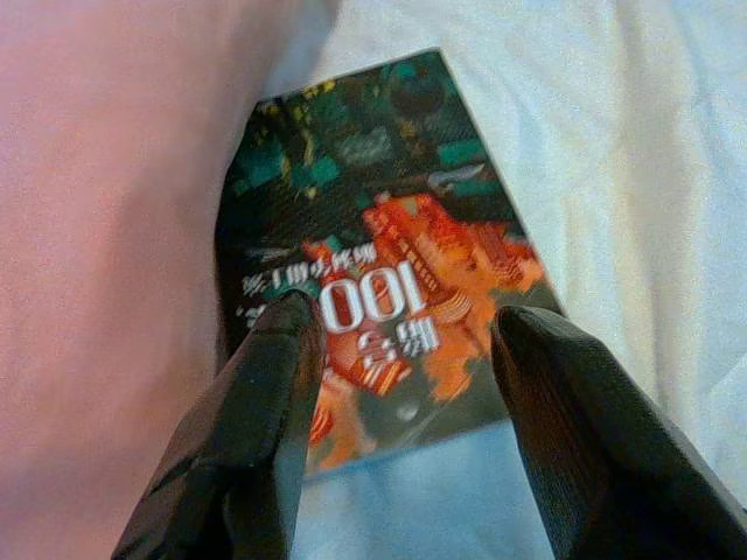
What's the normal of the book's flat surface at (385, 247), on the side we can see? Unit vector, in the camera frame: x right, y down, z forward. x=-0.10, y=-0.41, z=-0.91
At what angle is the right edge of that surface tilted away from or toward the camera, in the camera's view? 5 deg toward the camera
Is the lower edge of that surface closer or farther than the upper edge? Closer
